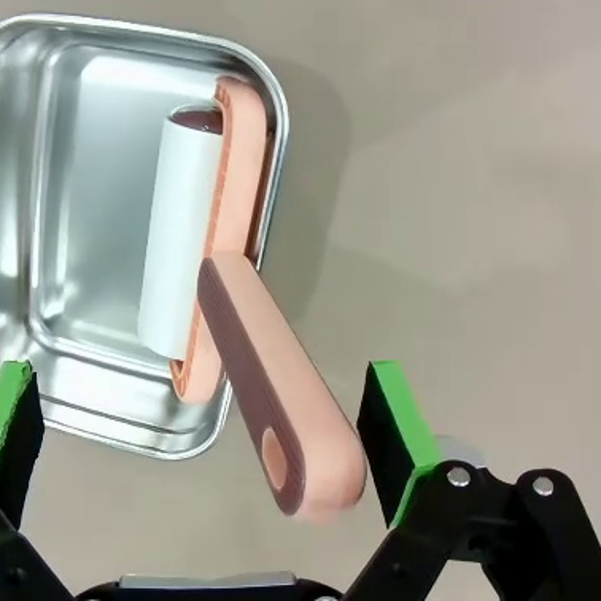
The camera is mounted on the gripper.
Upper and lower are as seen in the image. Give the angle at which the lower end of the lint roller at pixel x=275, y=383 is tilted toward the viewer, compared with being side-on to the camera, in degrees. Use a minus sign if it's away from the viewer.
52
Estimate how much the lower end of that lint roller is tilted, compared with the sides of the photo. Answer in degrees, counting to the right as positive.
25
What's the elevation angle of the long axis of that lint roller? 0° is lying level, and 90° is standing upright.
68°.
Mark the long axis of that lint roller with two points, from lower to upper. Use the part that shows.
x=337, y=512 and x=214, y=254
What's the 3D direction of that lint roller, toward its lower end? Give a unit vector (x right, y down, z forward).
[0.33, 0.49, -0.81]
